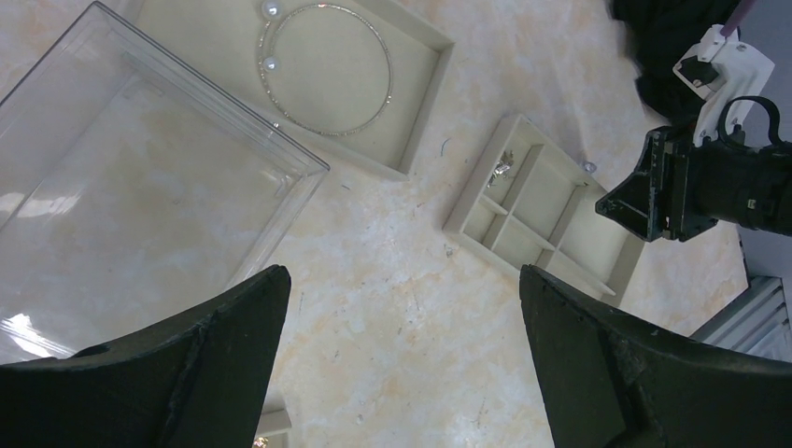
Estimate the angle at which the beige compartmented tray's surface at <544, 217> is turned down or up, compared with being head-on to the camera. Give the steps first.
Normal (right, down, forward): (0.38, 0.05, -0.92)
Result: Down by 3 degrees
